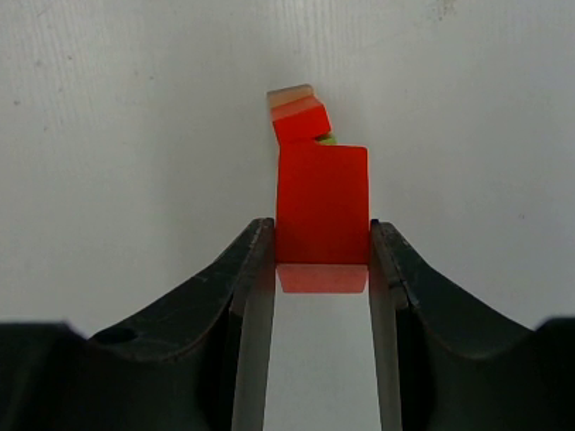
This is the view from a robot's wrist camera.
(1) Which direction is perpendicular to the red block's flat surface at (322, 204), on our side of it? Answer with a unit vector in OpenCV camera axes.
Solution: x=-0.01, y=-0.24, z=-0.97
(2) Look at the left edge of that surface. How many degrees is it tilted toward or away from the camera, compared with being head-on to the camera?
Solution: Toward the camera by 3°.
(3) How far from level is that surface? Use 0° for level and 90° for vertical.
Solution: 32°.
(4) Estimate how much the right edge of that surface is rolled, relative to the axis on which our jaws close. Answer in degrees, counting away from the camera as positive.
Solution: 4
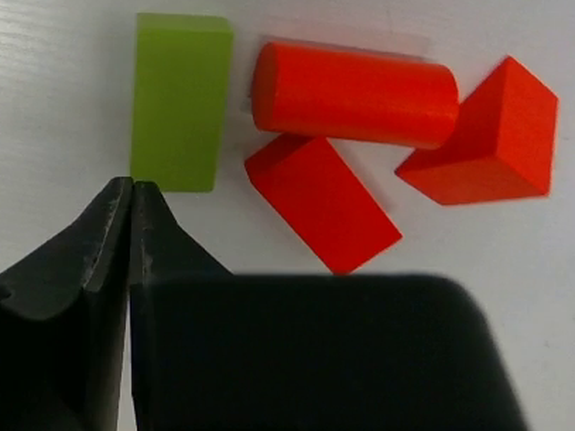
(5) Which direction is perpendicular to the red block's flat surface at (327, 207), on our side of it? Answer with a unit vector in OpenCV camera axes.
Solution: x=0.25, y=0.55, z=-0.79
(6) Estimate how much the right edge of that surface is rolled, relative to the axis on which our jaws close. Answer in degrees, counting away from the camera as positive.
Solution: 3
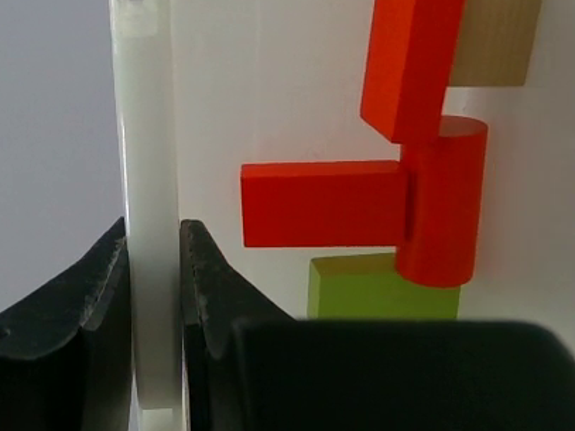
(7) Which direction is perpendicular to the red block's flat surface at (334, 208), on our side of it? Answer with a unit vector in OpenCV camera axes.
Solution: x=0.20, y=0.22, z=-0.95
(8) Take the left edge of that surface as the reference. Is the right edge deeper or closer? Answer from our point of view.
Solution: Deeper.
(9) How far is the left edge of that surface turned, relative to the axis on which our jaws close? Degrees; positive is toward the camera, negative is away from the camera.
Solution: 1
